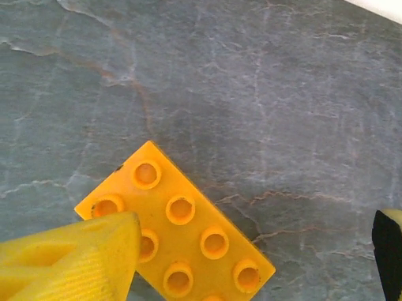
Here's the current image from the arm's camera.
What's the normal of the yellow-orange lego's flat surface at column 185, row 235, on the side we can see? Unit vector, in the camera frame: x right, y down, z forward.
[0.04, 0.03, -1.00]
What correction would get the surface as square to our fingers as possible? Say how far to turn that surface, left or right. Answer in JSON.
{"turn": "left", "degrees": 14}
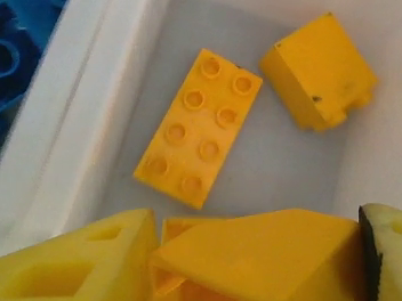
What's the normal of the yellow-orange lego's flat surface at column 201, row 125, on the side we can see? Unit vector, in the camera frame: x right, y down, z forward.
[0.07, -0.13, -0.99]
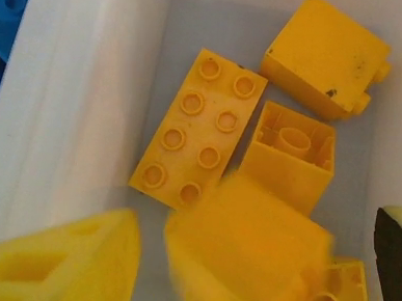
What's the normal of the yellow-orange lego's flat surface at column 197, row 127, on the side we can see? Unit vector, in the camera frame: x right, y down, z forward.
[-0.12, -0.14, -0.98]
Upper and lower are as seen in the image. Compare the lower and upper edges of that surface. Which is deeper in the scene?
the upper edge
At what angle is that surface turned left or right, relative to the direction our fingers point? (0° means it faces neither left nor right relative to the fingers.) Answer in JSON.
{"direction": "right", "degrees": 2}
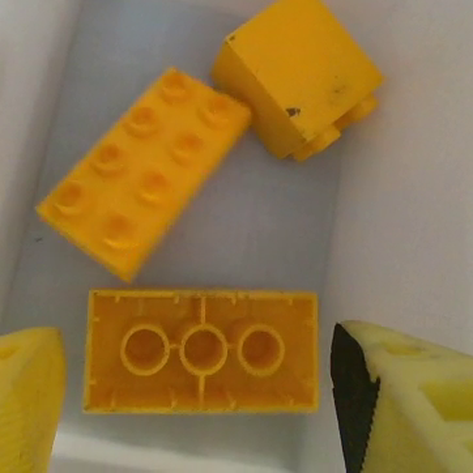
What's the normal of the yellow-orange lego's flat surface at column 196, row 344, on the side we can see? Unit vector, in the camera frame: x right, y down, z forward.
[0.17, 0.00, -0.99]
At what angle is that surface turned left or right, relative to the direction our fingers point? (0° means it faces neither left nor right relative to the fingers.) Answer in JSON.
{"direction": "right", "degrees": 7}
